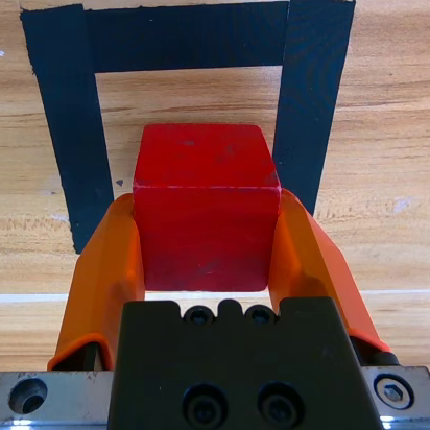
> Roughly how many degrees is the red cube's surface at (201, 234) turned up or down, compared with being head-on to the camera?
down by 37°
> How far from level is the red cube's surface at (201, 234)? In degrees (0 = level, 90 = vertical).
5°
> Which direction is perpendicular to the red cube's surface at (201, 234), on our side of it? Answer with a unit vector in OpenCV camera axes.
x=0.01, y=0.56, z=-0.83
